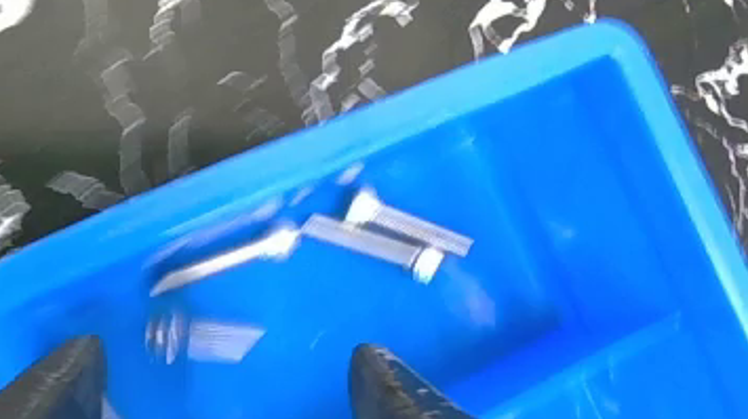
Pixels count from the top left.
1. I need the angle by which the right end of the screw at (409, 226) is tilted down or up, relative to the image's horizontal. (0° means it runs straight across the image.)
Down by 21 degrees
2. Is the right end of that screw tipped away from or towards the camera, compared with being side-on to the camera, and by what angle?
Away by 24 degrees
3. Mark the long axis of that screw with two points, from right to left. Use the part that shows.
(470, 249) and (350, 203)
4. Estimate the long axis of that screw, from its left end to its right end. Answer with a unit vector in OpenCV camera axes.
(0.86, 0.34, 0.37)
